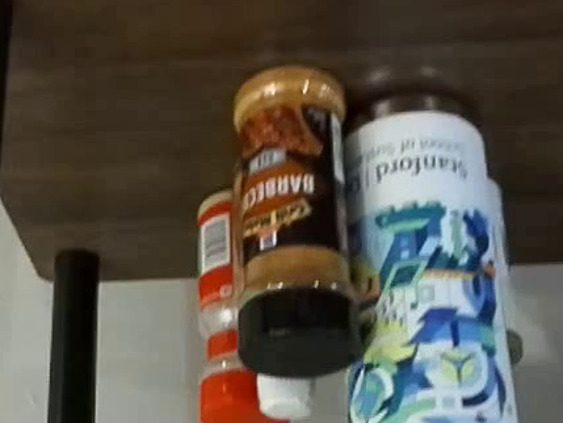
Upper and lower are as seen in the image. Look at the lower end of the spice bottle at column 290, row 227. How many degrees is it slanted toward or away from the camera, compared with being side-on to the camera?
Toward by 30°
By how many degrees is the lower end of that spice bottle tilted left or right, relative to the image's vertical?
Right by 4°
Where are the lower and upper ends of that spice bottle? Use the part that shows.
column 300, row 378 and column 280, row 67
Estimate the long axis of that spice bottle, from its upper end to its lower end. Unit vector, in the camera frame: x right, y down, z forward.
[0.06, 0.86, -0.50]
